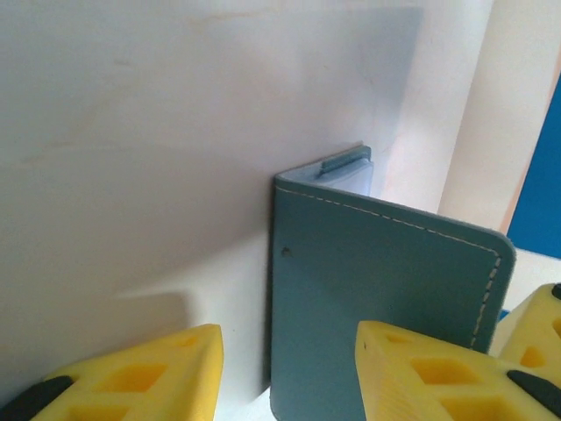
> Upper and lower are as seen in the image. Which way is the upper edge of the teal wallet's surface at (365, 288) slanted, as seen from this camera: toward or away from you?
toward
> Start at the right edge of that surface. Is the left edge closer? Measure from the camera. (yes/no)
no
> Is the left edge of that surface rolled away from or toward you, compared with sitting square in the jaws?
away
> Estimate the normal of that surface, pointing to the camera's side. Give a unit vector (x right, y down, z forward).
x=-0.72, y=0.25, z=-0.65
